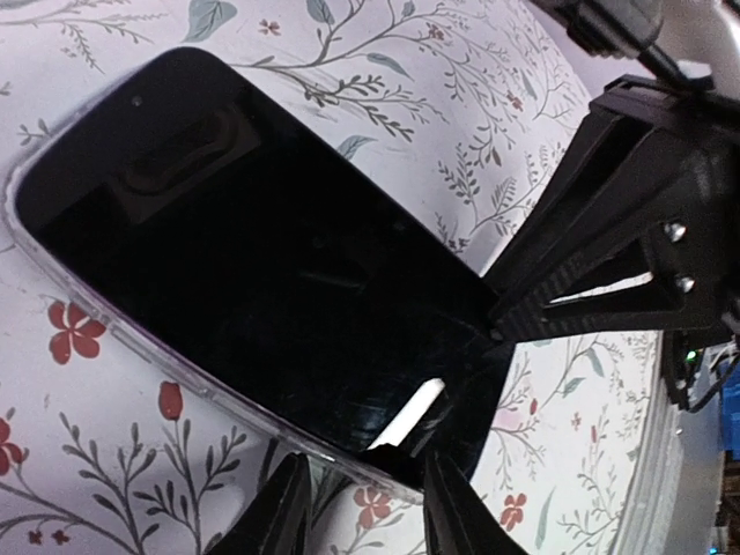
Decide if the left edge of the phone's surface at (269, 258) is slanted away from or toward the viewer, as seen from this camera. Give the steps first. Normal (right, down, forward): (0.54, -0.20, -0.82)
Result: toward
